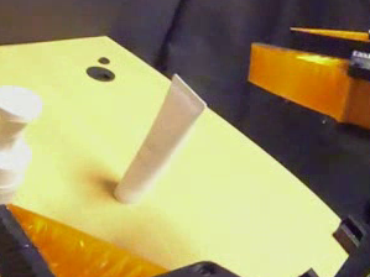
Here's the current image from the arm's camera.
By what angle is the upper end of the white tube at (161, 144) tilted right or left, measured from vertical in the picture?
33 deg right.

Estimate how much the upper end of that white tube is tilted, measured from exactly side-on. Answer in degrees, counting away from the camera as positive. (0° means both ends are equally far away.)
-34

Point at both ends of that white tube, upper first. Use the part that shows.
(195, 84) and (121, 201)

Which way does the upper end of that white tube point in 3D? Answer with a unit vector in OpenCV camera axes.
[0.44, -0.74, -0.51]

